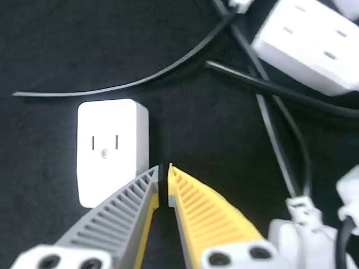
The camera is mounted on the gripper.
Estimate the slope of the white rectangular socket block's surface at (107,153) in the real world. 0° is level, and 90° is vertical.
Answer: 4°
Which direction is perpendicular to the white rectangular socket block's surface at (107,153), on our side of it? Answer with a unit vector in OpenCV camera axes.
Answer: x=-0.02, y=-0.13, z=-0.99
